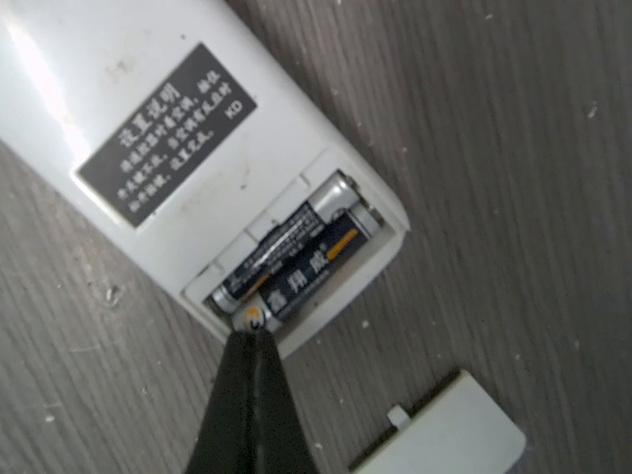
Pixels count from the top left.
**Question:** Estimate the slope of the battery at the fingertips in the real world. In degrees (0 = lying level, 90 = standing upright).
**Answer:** 8°

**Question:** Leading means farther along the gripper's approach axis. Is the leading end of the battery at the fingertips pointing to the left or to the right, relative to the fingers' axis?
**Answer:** to the right

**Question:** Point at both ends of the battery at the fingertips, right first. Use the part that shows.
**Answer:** (350, 180) and (216, 307)

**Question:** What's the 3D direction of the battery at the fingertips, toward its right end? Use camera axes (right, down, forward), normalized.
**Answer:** [0.75, -0.66, 0.01]

